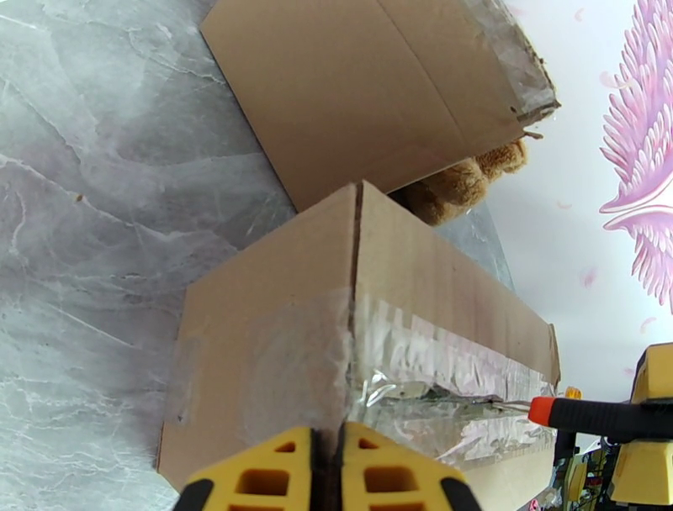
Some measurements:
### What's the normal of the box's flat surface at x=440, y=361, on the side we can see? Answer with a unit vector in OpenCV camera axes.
[0.65, -0.24, -0.72]

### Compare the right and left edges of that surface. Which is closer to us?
The left edge

